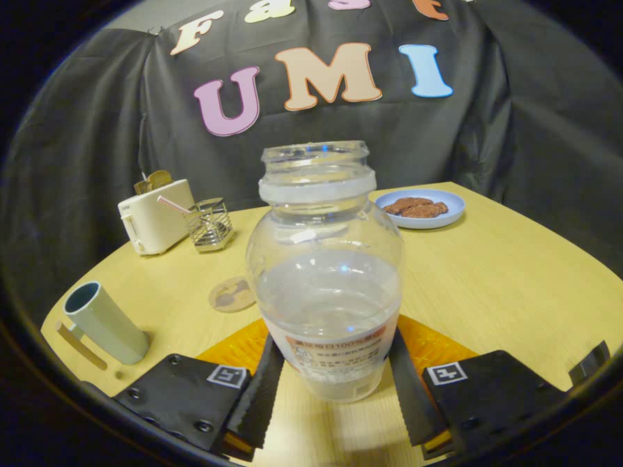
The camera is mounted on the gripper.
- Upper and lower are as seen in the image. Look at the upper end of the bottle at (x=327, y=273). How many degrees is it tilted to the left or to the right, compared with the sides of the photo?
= Left by 6 degrees.
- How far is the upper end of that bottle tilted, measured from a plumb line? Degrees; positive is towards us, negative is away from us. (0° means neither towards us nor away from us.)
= -19
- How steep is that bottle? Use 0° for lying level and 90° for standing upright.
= 70 degrees.
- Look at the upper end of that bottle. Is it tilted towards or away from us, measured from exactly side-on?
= Towards.
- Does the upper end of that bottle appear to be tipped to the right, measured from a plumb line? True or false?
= True.
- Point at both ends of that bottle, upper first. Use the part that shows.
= (x=315, y=142) and (x=344, y=402)
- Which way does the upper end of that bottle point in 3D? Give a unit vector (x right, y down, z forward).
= x=-0.09, y=-0.99, z=-0.13
